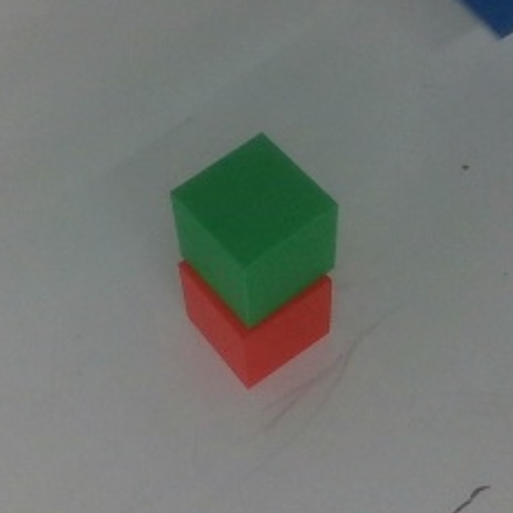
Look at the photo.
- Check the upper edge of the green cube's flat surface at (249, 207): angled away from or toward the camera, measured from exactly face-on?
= Away
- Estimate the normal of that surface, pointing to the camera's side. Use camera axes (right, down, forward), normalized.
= (-0.01, -0.46, -0.89)
